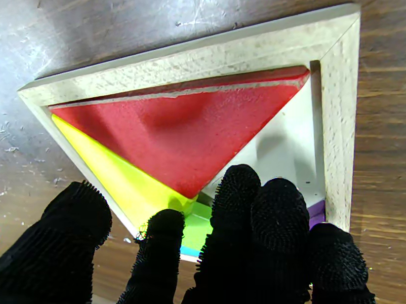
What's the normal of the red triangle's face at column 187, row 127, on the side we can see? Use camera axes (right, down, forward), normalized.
x=-0.33, y=0.65, z=-0.68

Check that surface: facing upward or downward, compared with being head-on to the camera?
Down.

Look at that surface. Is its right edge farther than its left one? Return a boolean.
False

